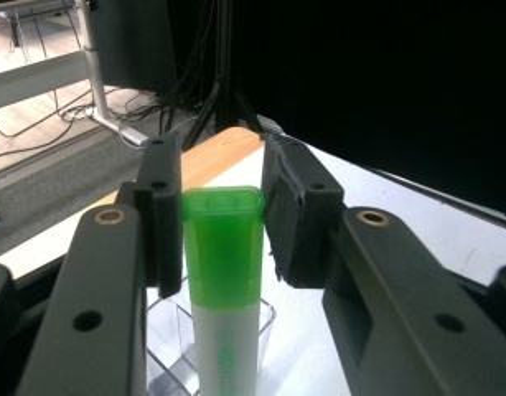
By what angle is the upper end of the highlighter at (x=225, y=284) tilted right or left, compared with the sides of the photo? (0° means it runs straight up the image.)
1 degree left
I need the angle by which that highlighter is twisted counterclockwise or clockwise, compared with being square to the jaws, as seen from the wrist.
3 degrees counterclockwise
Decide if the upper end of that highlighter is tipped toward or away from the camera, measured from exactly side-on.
toward
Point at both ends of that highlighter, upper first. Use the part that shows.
(x=223, y=186) and (x=228, y=395)
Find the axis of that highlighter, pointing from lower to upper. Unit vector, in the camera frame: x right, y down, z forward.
(0.02, -0.88, -0.47)
